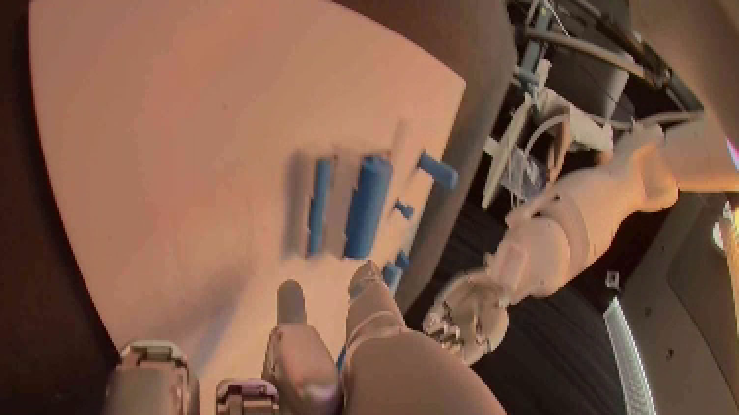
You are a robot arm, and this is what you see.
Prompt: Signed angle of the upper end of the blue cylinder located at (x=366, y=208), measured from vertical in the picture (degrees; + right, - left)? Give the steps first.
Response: Ends: upper (x=378, y=156); lower (x=354, y=259)
Result: 13

